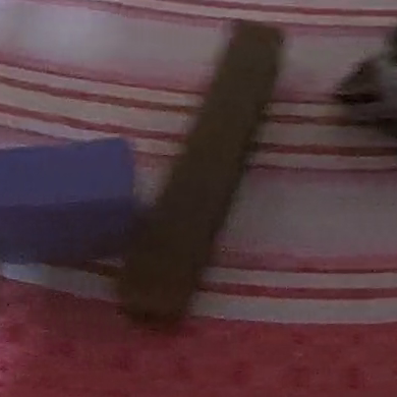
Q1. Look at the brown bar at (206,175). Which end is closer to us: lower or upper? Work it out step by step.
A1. Ends: upper (265,24); lower (139,319)
Axis, lower to upper (right, down, forward): x=0.34, y=-0.87, z=0.36
Result: lower

